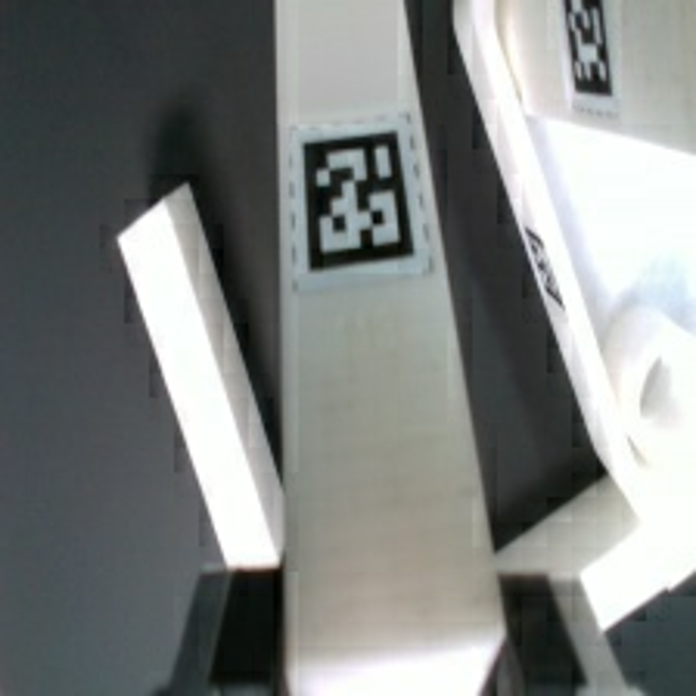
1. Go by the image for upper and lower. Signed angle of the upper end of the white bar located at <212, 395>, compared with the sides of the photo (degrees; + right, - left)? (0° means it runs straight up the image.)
-18
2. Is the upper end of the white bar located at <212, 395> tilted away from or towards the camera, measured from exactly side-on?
Towards.
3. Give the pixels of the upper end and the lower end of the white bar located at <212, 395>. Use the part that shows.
<151, 211> and <270, 572>
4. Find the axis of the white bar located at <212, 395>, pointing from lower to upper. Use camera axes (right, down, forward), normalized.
(-0.42, -0.86, -0.27)
